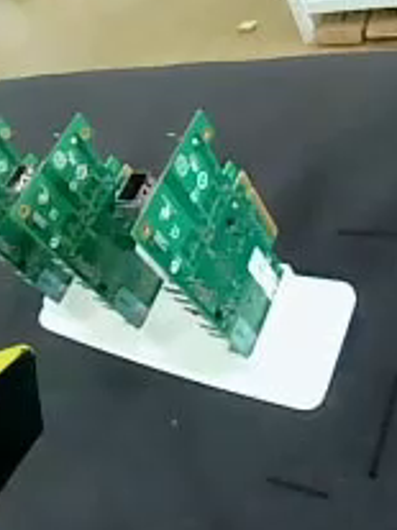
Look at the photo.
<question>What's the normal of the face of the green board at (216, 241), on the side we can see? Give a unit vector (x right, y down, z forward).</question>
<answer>[0.82, 0.15, -0.55]</answer>
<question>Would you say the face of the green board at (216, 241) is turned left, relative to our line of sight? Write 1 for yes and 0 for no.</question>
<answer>0</answer>
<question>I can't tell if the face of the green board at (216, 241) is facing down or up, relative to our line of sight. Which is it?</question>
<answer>Down.</answer>
